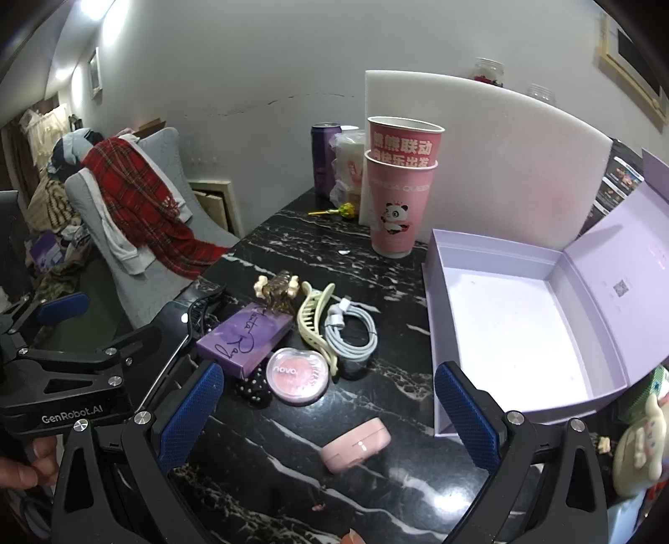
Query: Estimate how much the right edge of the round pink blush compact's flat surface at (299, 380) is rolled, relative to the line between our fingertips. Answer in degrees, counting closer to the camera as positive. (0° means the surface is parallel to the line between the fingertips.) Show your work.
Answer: Normal (right, down, forward): (-0.03, -0.76, -0.65)
Line between the fingertips: (1.00, 0.00, 0.02)
Result: 3
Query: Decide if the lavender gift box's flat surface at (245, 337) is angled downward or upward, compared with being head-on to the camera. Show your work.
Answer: Normal (right, down, forward): (0.18, -0.91, -0.38)
Result: Up.
